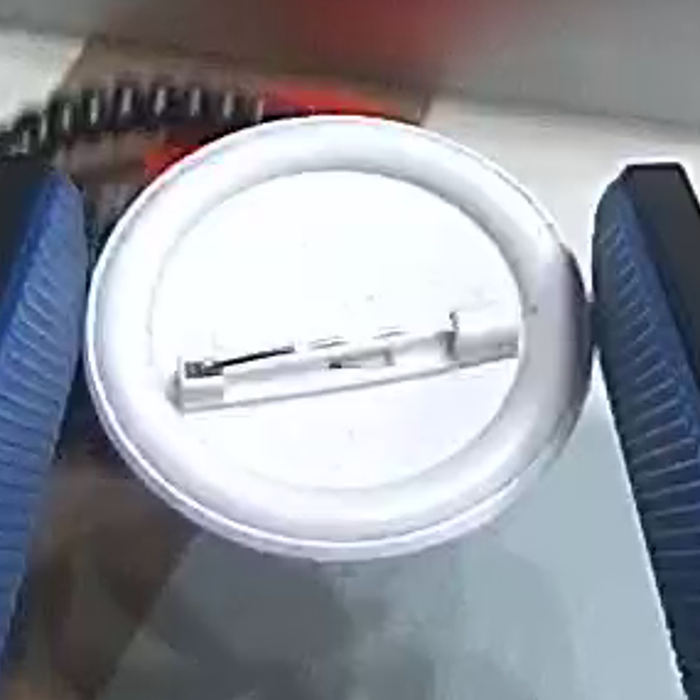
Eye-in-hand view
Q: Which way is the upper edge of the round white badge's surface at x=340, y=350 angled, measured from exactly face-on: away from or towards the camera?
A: Away
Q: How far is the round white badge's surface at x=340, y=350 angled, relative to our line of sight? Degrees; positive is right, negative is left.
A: 1
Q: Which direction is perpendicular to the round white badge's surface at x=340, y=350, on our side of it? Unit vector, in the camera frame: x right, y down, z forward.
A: [0.02, -0.43, -0.90]
